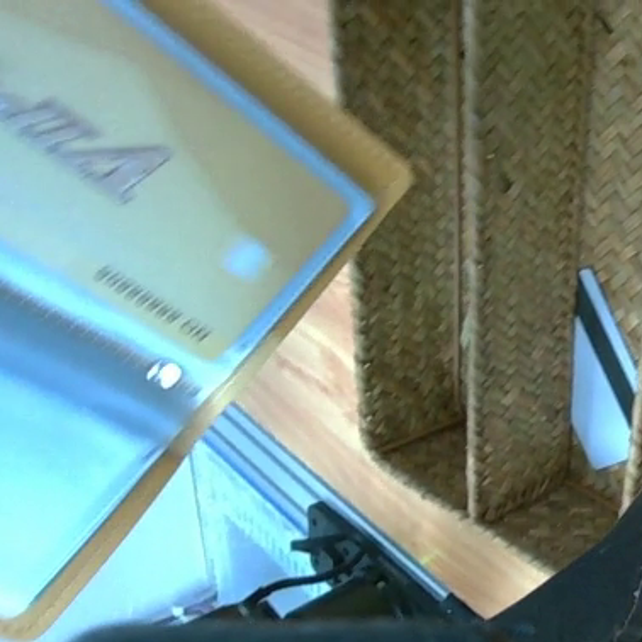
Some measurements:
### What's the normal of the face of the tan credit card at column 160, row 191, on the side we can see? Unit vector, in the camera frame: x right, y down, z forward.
(0.05, 0.19, -0.98)

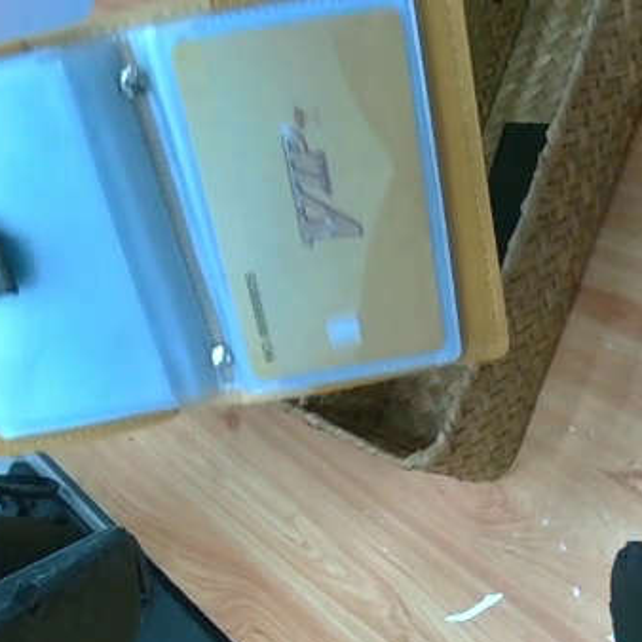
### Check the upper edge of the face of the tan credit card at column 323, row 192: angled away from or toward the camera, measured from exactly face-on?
toward the camera

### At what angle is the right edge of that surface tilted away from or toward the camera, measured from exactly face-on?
toward the camera by 1°

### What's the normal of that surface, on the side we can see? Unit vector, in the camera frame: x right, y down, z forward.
(-0.02, 0.35, -0.94)

